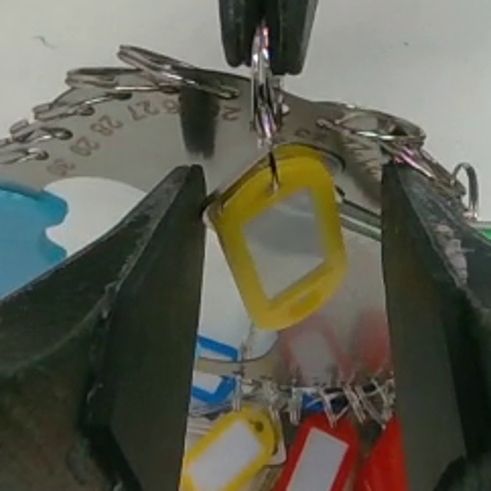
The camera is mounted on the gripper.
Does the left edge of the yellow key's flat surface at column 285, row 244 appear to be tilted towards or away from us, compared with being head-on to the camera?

Towards

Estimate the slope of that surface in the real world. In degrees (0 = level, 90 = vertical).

70°

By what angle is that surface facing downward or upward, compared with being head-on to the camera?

Down by 41°

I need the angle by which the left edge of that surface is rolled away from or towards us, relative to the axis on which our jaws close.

Towards by 12°

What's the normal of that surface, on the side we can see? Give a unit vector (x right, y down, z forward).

[0.16, 0.65, -0.75]

